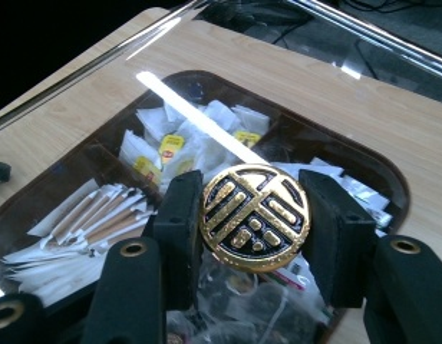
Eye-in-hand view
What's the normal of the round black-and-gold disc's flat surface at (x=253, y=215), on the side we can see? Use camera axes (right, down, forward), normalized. (-0.11, -0.40, -0.91)
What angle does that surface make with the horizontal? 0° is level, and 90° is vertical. 11 degrees.
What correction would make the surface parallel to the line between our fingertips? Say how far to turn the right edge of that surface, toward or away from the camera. Turn it away from the camera by 6 degrees.
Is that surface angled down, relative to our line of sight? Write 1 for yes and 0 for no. 0
